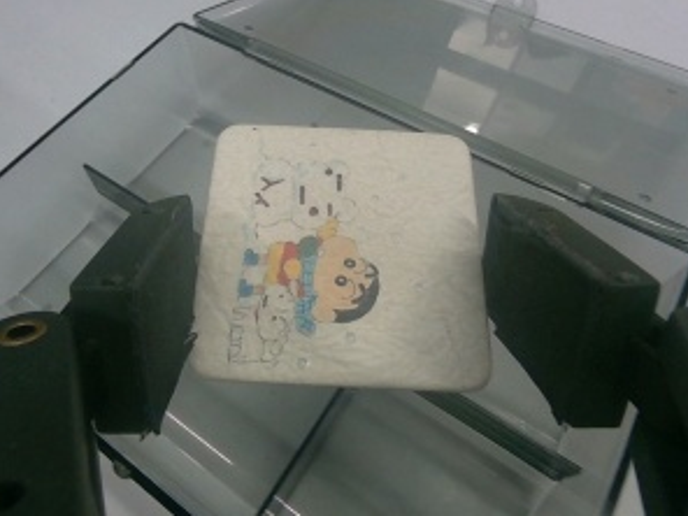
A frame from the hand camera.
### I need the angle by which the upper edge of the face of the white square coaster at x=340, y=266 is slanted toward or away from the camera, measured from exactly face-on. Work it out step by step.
Normal (right, down, forward): x=0.09, y=-0.32, z=-0.94
Result: 18 degrees away

